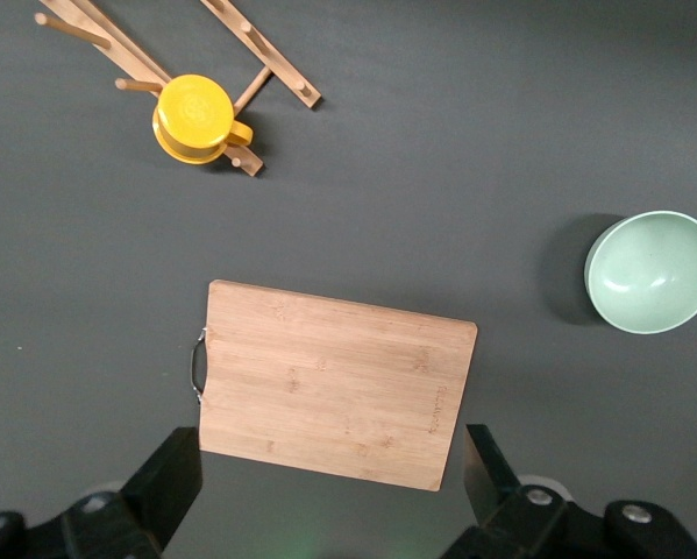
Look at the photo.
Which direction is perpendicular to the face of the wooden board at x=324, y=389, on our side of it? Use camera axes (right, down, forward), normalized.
(-0.09, 0.23, -0.97)

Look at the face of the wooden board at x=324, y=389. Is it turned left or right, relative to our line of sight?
left

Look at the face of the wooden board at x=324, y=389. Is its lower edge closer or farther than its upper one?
farther

